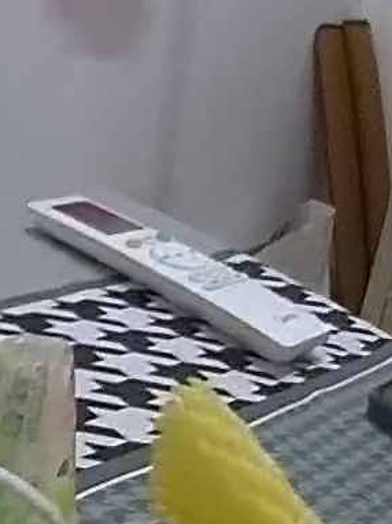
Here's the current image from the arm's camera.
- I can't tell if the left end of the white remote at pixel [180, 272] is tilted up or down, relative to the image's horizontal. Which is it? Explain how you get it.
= Ends: left [34, 196]; right [320, 356]
Result: Up.
